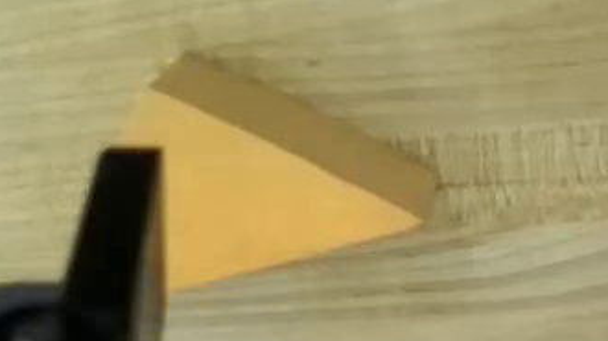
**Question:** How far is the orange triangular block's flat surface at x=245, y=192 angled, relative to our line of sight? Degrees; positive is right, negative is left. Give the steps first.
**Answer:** Normal (right, down, forward): [-0.17, 0.28, -0.94]
Result: -13

